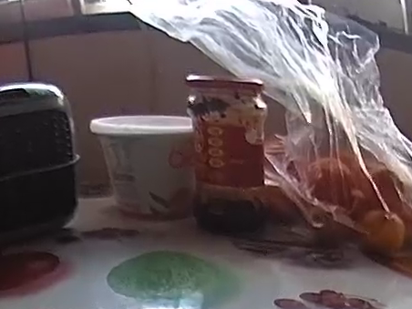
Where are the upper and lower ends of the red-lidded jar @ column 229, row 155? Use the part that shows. column 224, row 77 and column 231, row 234
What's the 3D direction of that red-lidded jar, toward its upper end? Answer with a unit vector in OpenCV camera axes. [-0.01, -0.99, -0.14]
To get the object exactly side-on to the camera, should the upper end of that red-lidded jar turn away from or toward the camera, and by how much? turn it 8° away from the camera
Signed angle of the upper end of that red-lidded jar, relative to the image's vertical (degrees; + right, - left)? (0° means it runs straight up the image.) -3
